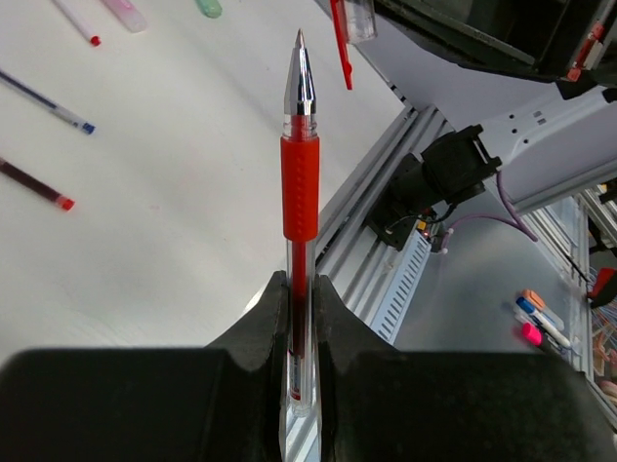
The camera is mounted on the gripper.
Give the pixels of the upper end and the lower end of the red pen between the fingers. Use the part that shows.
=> (299, 30) and (301, 415)
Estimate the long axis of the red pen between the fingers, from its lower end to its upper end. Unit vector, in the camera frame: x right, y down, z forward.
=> x=0.01, y=-0.90, z=-0.43
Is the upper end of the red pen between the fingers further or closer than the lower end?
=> closer
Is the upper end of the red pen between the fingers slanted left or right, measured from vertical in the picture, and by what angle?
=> 0 degrees
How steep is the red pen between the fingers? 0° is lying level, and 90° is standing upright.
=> 41 degrees
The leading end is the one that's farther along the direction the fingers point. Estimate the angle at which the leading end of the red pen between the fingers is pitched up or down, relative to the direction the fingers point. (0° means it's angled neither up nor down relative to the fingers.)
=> 66 degrees up
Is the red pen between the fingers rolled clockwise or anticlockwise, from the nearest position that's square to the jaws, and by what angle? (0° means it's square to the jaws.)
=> 0 degrees
